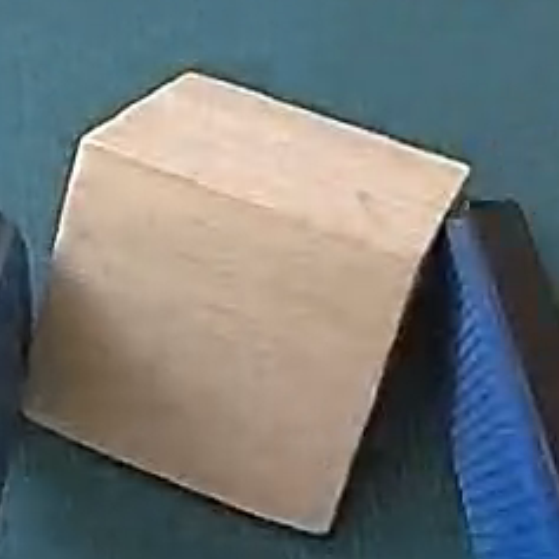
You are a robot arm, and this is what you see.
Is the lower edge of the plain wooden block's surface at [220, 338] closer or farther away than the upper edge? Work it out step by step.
Normal (right, down, forward): [-0.24, 0.34, -0.91]
Result: Farther away

